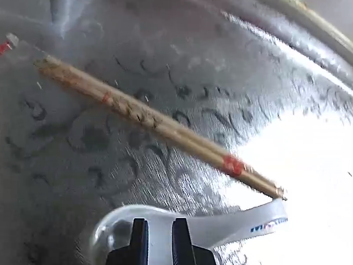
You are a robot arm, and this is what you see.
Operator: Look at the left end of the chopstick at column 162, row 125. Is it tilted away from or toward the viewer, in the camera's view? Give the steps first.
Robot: Ends: left column 36, row 57; right column 285, row 199
Axis, right to left (right, down, forward): x=-0.85, y=-0.49, z=-0.19
Result: toward
